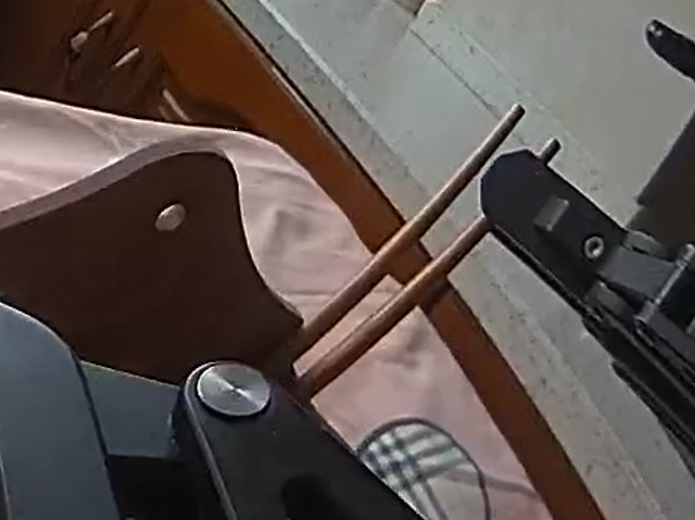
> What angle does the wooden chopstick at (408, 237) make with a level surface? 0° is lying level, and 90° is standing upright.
62 degrees
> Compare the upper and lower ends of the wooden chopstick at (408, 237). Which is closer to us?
the lower end
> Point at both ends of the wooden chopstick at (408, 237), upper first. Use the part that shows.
(522, 105) and (283, 357)
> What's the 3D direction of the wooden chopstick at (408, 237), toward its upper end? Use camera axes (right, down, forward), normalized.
[0.73, -0.68, 0.08]
